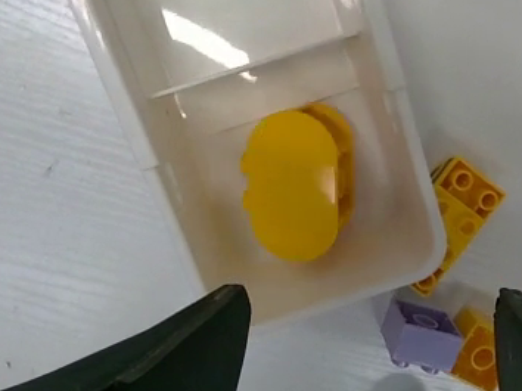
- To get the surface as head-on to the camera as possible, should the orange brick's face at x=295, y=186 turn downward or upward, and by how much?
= turn it 10° up
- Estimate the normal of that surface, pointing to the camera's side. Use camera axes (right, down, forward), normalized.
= (-0.04, 0.19, -0.98)
